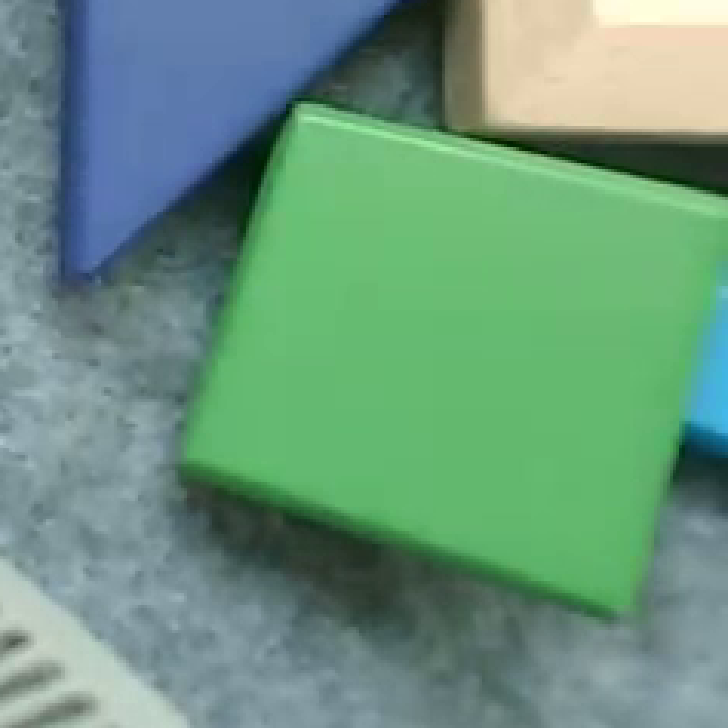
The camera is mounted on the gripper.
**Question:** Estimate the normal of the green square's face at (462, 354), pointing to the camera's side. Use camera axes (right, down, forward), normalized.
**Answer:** [0.06, -0.09, -0.99]

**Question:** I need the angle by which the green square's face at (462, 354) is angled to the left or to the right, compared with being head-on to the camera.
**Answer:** 7° to the right

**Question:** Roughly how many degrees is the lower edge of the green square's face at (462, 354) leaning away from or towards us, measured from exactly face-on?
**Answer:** 6° towards us

